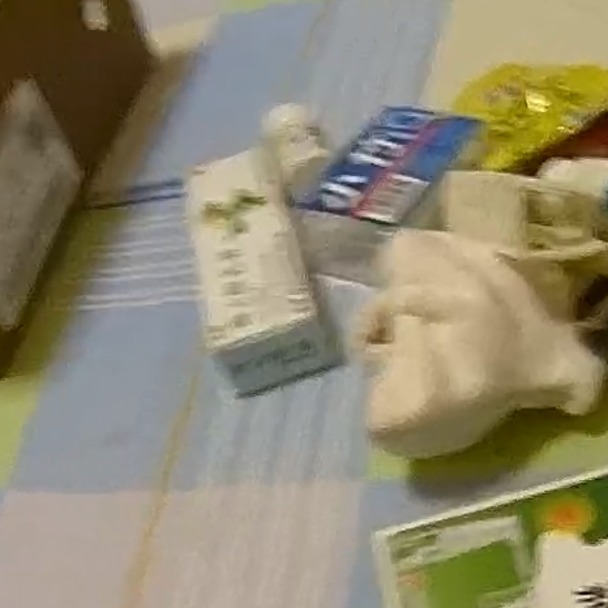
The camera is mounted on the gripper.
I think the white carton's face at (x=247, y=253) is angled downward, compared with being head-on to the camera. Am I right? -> no
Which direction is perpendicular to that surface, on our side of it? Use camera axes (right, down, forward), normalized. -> [-0.27, -0.71, -0.65]
